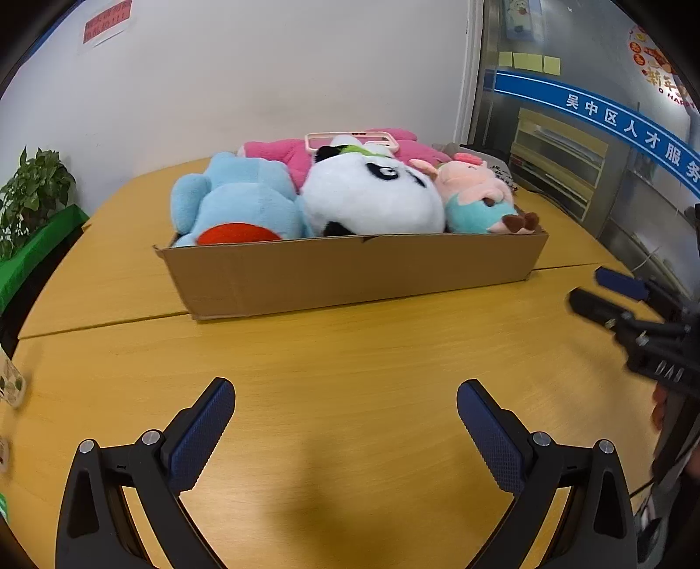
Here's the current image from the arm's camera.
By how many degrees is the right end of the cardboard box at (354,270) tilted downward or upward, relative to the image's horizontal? Upward by 6 deg
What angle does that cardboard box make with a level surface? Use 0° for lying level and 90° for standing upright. 1 deg
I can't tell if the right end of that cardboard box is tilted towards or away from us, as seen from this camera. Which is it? Away from us
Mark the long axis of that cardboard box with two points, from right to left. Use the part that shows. (549,256) and (159,294)
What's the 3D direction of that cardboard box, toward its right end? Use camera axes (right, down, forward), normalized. [0.96, -0.11, 0.24]
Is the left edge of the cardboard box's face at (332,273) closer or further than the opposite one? Closer
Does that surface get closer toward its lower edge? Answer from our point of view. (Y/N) N
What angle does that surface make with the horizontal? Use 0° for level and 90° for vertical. 85 deg
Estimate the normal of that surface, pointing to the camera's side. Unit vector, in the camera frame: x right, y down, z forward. [0.24, 0.71, -0.67]
